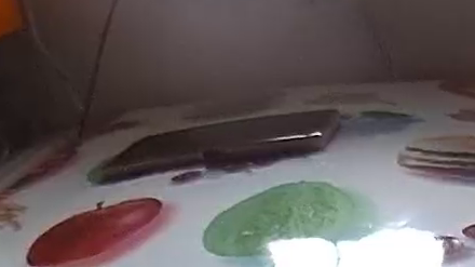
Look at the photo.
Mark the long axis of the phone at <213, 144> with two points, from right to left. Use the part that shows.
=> <341, 129> and <87, 169>
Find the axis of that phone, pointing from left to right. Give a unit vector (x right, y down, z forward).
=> (0.93, -0.14, -0.34)
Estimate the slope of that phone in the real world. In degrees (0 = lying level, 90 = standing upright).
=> 1 deg
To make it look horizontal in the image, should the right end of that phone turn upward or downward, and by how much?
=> turn it 9 deg down
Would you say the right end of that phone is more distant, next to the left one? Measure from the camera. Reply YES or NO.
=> NO
